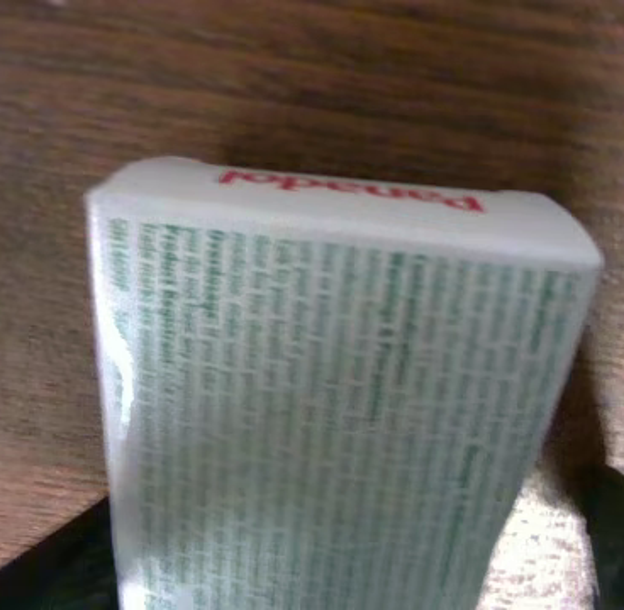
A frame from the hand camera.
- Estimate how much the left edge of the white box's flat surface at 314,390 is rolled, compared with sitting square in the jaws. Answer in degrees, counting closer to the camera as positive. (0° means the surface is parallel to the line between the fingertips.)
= -1
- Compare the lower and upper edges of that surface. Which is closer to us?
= Upper.
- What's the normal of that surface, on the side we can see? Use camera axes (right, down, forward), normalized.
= (-0.09, 0.35, -0.93)
